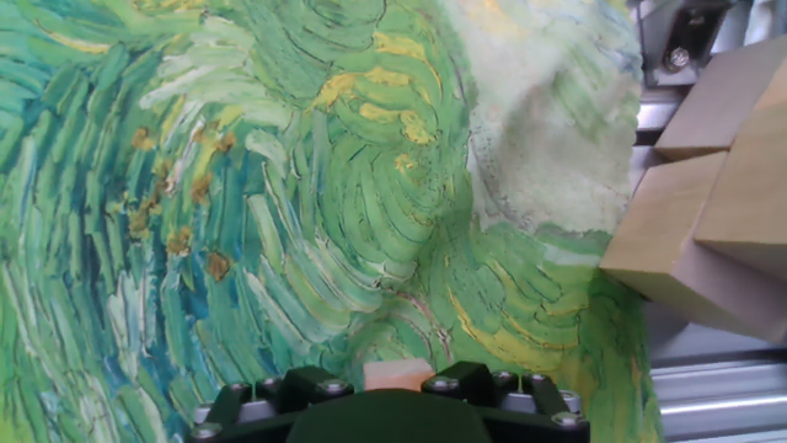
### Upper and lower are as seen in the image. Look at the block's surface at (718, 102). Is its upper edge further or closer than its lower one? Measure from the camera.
further

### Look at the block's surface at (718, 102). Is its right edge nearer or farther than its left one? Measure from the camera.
nearer

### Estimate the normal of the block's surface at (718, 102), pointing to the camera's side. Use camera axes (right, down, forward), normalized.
(-0.84, -0.52, -0.14)

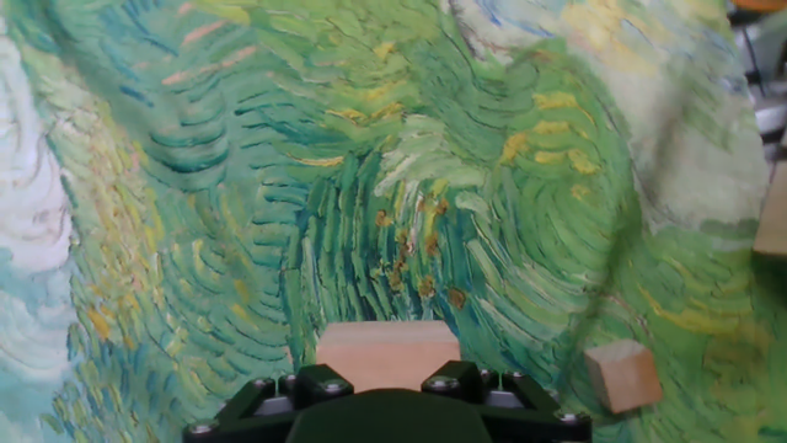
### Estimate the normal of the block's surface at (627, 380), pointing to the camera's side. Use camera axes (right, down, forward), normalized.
(-0.01, -0.03, -1.00)

